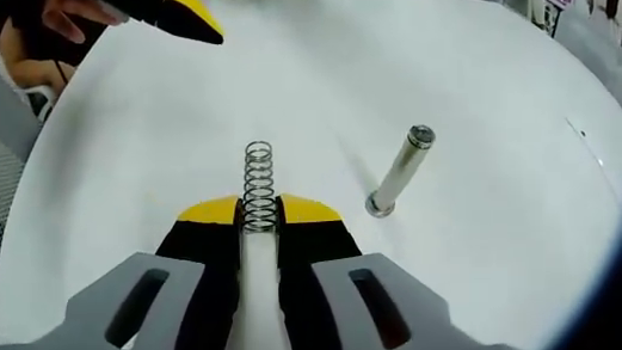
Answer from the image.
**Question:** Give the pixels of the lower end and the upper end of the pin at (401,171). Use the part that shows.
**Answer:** (372,215) and (426,125)

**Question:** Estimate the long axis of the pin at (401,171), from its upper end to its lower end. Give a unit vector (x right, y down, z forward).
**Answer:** (-0.10, 0.55, 0.83)

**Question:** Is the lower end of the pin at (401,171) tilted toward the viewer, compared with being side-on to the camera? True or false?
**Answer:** false

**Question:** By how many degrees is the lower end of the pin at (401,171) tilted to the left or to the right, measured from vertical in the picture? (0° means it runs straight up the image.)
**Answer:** 31° left

